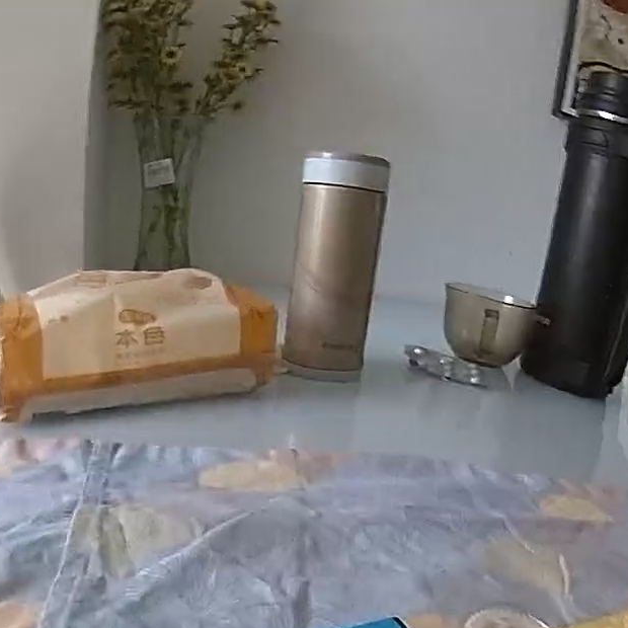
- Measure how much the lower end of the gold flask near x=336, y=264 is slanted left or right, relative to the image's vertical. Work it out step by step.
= Ends: lower x=319, y=377; upper x=353, y=152
Result: Left by 9°
